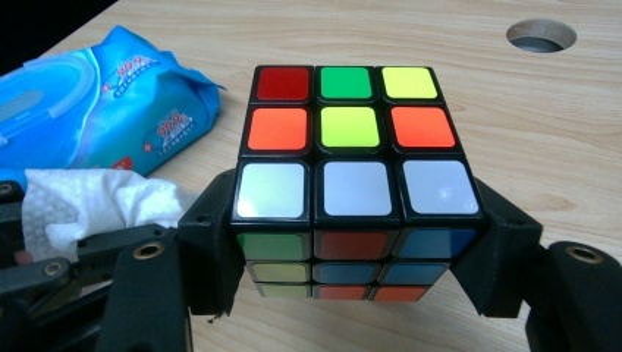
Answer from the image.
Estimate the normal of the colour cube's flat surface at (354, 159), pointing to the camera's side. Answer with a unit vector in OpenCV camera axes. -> [0.00, -0.52, -0.86]
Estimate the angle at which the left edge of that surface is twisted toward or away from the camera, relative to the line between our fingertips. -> 1° away
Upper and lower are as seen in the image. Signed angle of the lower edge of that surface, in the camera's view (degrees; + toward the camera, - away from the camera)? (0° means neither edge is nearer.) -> 34
